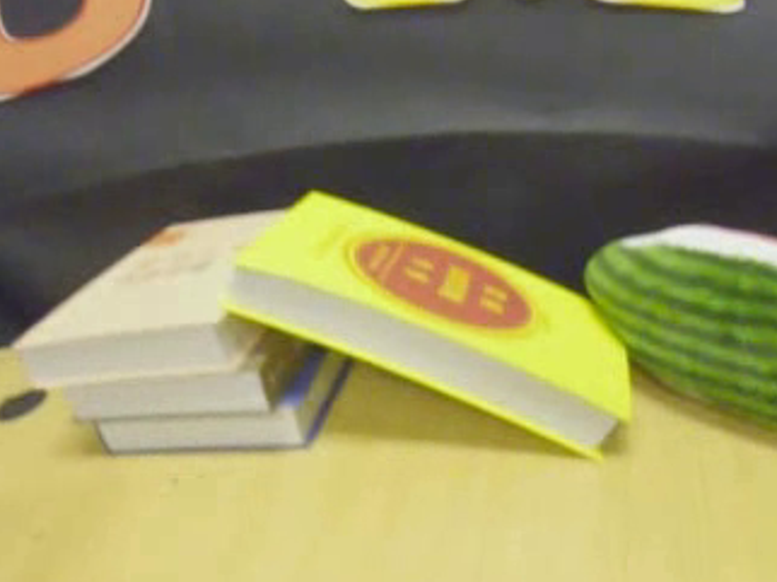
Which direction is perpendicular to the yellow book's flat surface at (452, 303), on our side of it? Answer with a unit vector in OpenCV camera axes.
[0.34, -0.83, -0.43]
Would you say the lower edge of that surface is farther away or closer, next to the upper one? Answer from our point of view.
closer
